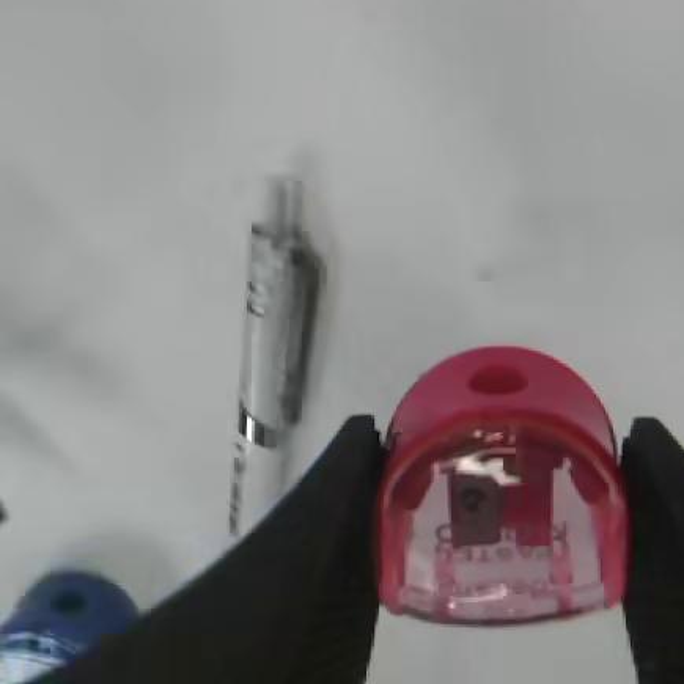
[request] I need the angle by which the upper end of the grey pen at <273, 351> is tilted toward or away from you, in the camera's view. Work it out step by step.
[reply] Ends: upper <290, 177>; lower <254, 537>
Axis, lower to upper (right, down, forward): (0.10, -0.92, -0.38)
Result: 25 degrees toward
